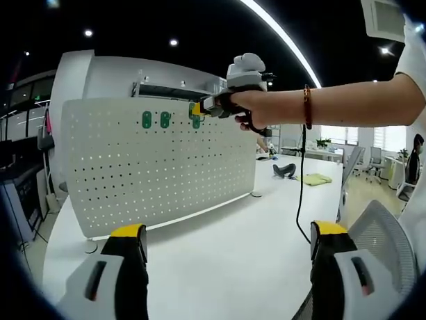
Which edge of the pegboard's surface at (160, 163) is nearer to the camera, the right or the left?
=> left
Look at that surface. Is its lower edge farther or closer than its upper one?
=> farther
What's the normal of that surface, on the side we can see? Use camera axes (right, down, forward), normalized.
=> [0.62, 0.15, -0.77]
